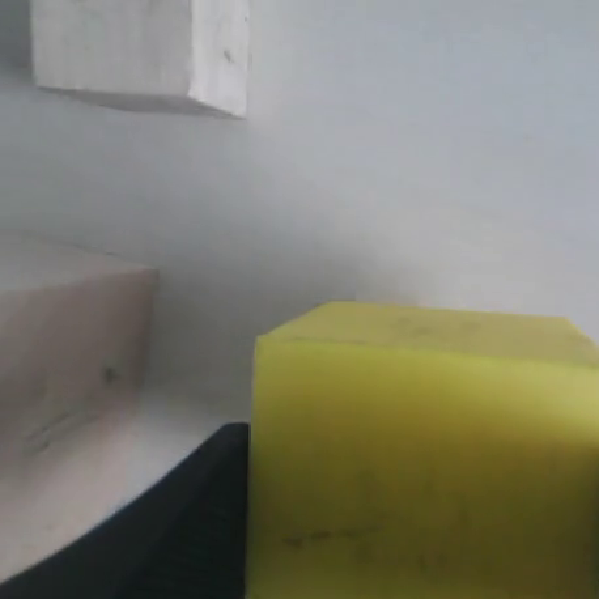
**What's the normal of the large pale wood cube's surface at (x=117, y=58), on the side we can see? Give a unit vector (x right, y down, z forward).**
[-0.26, 0.19, -0.95]

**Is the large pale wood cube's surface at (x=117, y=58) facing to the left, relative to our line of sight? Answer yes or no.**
yes

